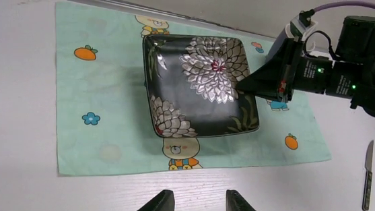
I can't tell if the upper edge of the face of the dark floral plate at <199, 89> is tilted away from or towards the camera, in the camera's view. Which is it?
away from the camera
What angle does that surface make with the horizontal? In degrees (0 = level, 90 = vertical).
15 degrees
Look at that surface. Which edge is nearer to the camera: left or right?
the left edge
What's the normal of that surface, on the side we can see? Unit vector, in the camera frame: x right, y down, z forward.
x=0.26, y=-0.37, z=-0.89
